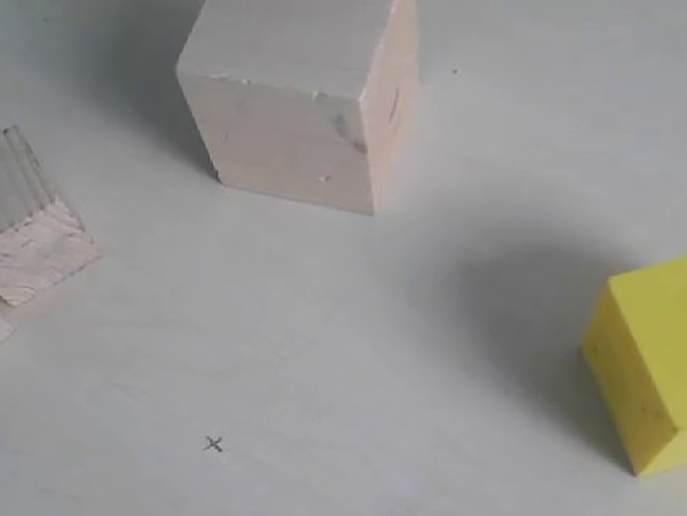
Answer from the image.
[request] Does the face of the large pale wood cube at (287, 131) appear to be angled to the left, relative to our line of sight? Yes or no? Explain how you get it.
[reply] Normal (right, down, forward): (-0.29, 0.85, -0.45)
Result: Yes
